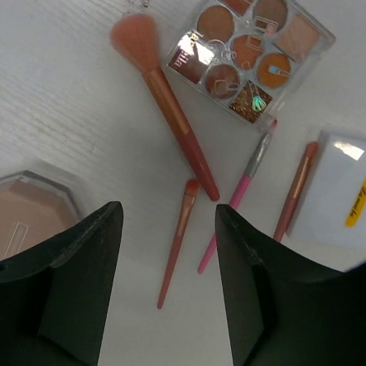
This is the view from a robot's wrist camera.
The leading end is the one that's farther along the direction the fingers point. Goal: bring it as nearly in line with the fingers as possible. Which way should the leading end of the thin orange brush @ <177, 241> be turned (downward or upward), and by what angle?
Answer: Turn it down by 62 degrees
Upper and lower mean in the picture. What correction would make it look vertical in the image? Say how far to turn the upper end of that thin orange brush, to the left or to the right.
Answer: Turn it left by 15 degrees
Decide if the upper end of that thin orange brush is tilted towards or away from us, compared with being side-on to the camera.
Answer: Towards
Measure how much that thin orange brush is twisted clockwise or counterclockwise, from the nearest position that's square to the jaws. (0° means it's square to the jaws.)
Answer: CW by 15 degrees
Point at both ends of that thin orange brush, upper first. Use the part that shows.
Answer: <194, 179> and <159, 308>
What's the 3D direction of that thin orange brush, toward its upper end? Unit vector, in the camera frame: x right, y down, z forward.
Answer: (0.23, -0.89, -0.40)
